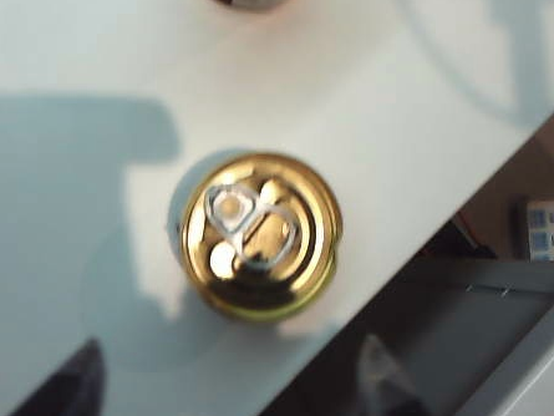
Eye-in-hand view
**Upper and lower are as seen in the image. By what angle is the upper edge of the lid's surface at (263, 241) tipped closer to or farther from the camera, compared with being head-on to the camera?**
5 degrees closer.

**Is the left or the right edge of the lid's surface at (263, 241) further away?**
Right.

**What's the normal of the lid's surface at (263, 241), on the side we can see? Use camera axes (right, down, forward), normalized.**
x=0.18, y=0.03, z=-0.98

